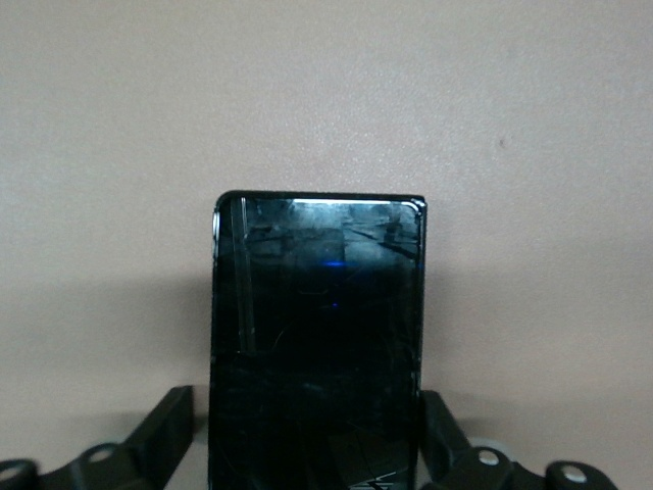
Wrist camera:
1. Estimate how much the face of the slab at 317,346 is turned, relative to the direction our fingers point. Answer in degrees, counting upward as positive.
4
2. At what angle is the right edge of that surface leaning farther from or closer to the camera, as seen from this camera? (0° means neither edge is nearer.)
2° closer to the camera
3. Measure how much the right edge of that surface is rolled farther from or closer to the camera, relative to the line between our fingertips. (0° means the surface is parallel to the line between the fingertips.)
0°
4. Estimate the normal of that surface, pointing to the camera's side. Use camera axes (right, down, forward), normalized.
x=-0.01, y=0.01, z=-1.00
